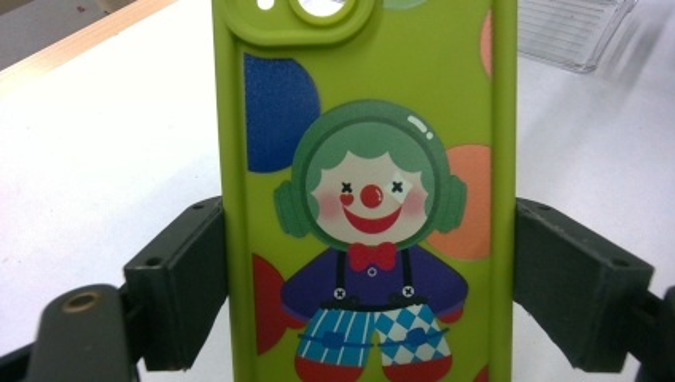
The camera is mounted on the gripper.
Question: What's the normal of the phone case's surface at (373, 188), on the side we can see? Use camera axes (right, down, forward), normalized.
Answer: x=-0.01, y=0.10, z=-1.00

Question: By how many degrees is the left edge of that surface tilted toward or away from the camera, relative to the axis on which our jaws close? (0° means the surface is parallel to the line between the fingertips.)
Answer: Away from the camera by 1 deg.

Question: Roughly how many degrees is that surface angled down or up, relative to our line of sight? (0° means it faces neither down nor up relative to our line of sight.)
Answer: Down by 5 deg.

